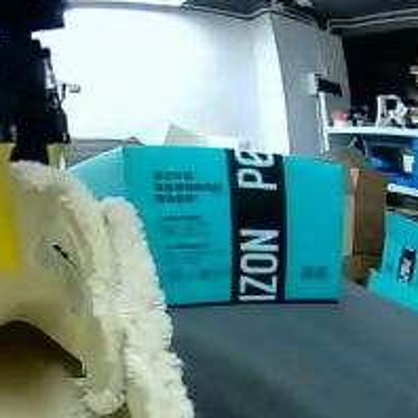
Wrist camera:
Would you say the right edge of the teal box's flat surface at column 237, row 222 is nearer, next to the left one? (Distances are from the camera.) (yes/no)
No
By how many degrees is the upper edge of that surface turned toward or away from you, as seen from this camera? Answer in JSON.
{"direction": "toward", "degrees": 5}
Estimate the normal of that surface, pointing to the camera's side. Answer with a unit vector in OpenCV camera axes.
(0.42, 0.05, -0.91)
